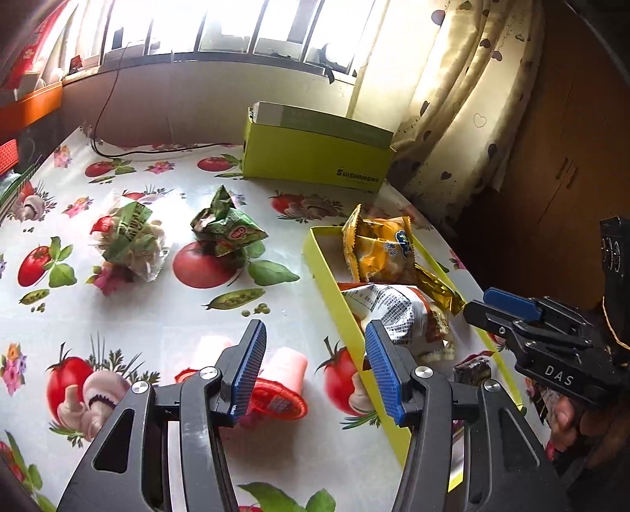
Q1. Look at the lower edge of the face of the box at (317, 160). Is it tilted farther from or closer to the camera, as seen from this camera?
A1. Farther from the camera.

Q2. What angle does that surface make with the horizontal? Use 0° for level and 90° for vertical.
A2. 88 degrees.

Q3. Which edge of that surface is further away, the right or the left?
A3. The right edge.

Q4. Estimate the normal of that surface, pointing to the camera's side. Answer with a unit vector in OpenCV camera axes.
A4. x=0.25, y=0.72, z=-0.65

